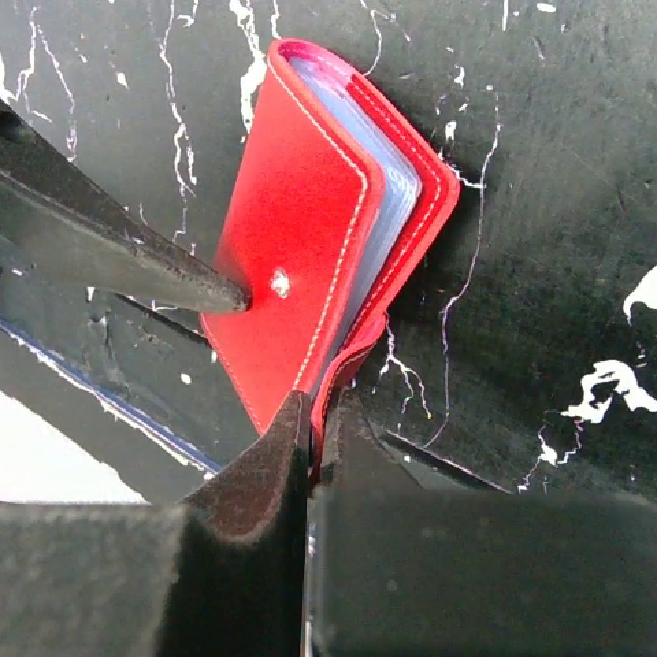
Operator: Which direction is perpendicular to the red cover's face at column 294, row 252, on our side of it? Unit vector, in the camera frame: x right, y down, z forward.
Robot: [-0.84, 0.13, -0.53]
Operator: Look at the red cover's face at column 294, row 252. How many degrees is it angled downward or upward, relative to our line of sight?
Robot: 8° downward
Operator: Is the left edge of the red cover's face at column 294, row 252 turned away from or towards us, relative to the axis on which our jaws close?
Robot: Away from us
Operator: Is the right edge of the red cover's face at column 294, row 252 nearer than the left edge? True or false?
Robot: True
